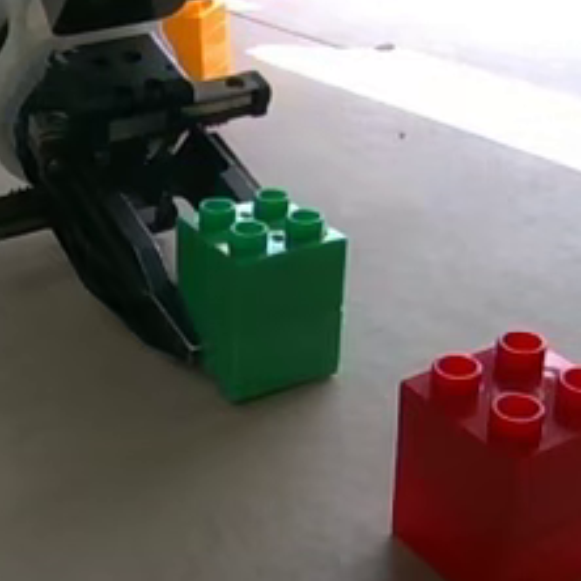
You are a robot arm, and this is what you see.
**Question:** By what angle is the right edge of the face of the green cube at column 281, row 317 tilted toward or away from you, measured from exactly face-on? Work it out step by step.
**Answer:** Normal (right, down, forward): [0.45, 0.41, -0.79]
Result: 29 degrees away from me

